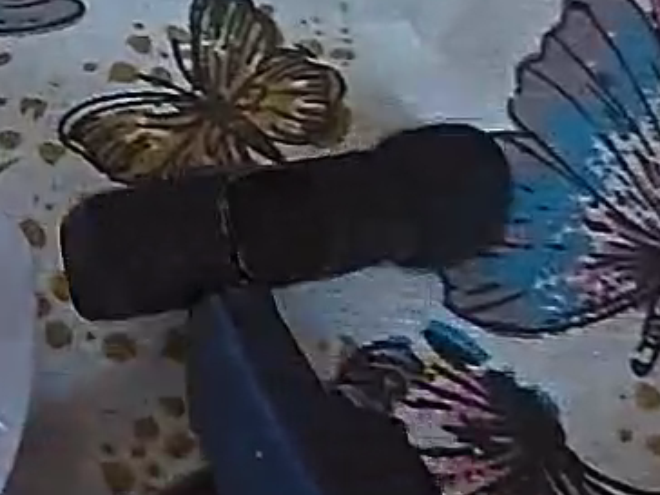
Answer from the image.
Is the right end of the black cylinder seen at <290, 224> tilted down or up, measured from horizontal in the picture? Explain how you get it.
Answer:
Ends: right <515, 177>; left <63, 265>
Result: up
